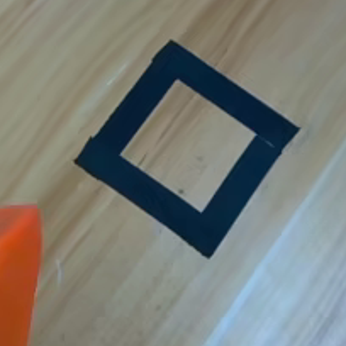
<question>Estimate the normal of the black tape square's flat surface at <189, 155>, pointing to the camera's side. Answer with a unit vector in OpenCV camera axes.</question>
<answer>(0.01, -0.24, -0.97)</answer>
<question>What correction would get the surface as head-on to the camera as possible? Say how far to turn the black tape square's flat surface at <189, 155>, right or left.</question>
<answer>turn it left by 2°</answer>
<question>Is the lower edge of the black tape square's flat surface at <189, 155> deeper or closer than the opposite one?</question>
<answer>closer</answer>
